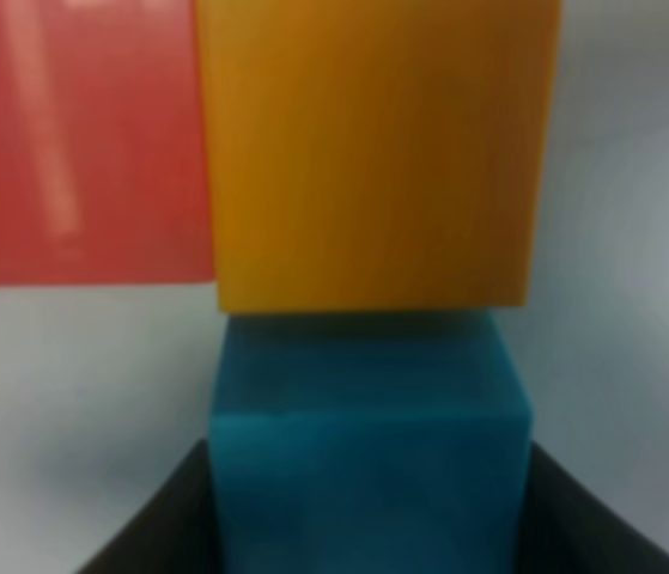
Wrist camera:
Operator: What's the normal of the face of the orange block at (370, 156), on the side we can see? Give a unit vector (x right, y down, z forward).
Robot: [0.07, 0.30, -0.95]
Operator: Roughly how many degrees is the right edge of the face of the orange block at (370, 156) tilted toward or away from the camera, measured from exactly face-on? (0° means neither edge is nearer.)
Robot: 7° away from the camera
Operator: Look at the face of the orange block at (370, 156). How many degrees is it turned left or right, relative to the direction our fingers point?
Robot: 3° right
